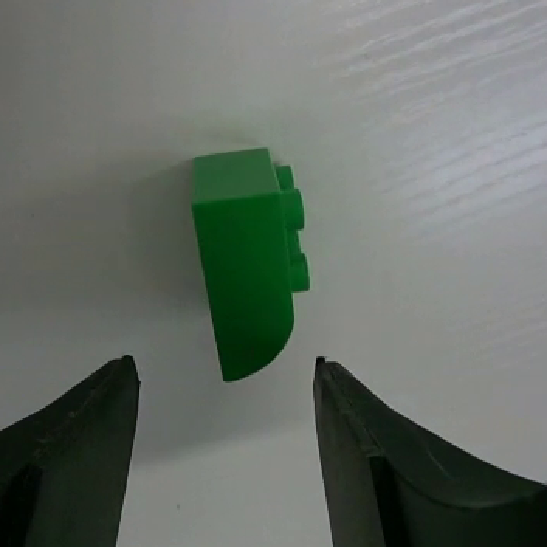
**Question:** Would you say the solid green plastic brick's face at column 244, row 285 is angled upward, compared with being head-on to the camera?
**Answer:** Nope

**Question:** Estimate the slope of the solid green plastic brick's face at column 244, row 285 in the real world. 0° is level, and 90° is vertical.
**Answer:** 3 degrees

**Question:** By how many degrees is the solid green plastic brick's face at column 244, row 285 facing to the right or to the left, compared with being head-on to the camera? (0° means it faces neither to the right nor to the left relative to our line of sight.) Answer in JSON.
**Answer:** {"direction": "right", "degrees": 4}

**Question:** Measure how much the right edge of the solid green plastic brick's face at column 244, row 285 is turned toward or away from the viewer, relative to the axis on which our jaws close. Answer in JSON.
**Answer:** {"direction": "away", "degrees": 4}

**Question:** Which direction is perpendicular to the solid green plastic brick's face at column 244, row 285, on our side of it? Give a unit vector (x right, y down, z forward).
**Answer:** [0.11, 0.43, -0.89]

